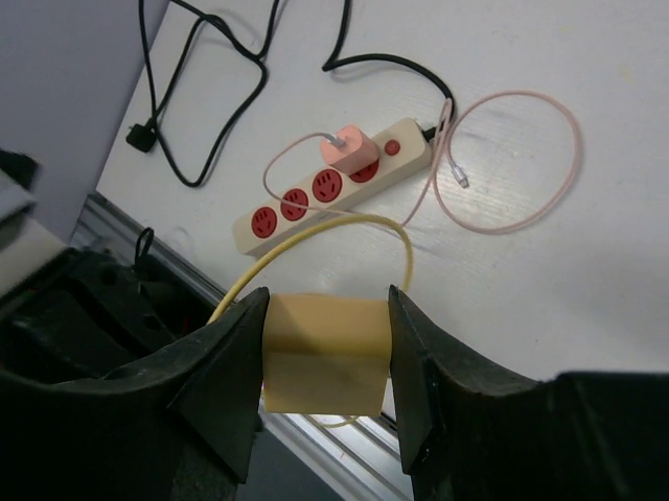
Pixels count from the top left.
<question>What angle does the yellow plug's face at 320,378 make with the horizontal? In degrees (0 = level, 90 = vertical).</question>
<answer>46 deg</answer>
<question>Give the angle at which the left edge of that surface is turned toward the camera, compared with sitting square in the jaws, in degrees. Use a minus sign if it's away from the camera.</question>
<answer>2</answer>
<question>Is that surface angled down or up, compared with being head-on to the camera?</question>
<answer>down</answer>
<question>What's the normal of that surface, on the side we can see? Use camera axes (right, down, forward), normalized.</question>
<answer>[0.00, 0.49, -0.87]</answer>
